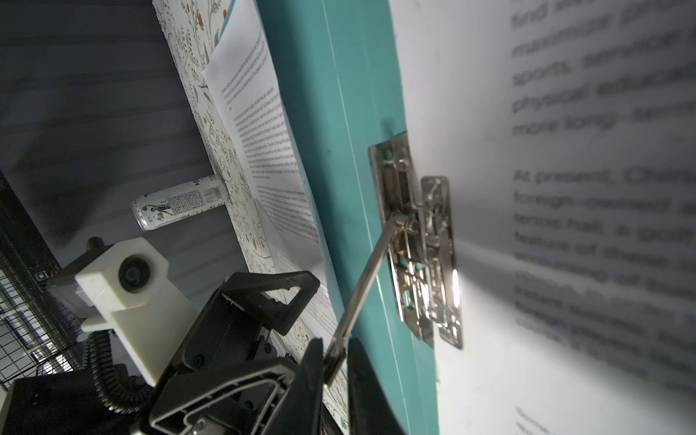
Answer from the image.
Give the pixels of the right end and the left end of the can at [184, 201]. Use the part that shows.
[225, 187] and [136, 218]
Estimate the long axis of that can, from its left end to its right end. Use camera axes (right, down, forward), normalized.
(0.75, -0.38, 0.54)
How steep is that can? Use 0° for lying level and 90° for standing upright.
88 deg.
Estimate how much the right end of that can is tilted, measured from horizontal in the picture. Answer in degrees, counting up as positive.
19
